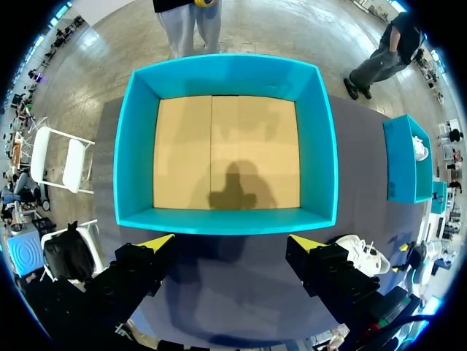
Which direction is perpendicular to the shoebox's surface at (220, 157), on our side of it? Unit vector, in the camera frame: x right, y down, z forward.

x=0.01, y=-0.03, z=-1.00

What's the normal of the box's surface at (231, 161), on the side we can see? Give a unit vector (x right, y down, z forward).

x=0.02, y=-0.03, z=-1.00

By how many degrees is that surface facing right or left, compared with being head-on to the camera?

0 degrees

